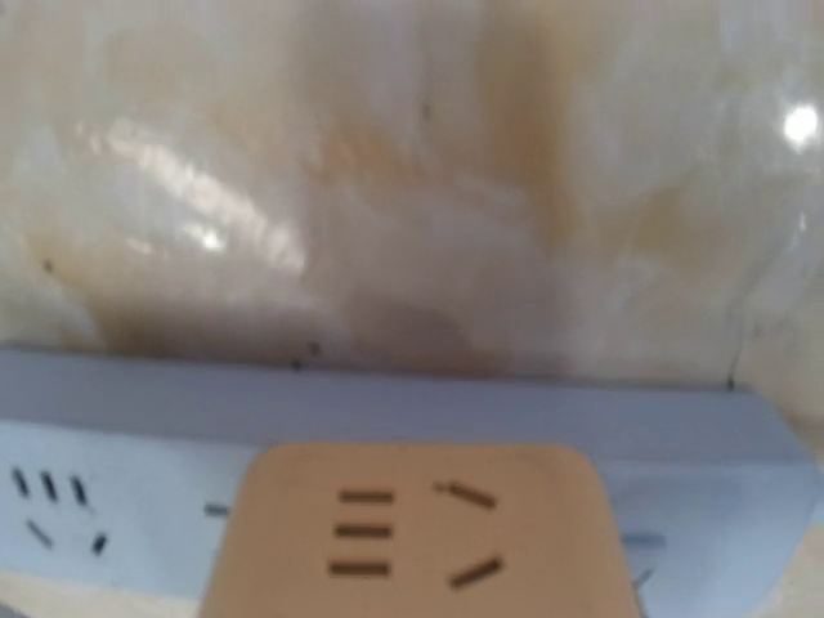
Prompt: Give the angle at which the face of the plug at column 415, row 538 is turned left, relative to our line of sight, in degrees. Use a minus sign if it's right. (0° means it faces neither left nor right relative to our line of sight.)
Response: -4

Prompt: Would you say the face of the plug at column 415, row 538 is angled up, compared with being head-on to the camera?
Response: yes

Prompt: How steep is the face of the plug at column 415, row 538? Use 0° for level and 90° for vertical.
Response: 90°

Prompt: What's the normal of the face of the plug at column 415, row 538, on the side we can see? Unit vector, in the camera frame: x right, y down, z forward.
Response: [0.04, -0.88, -0.47]

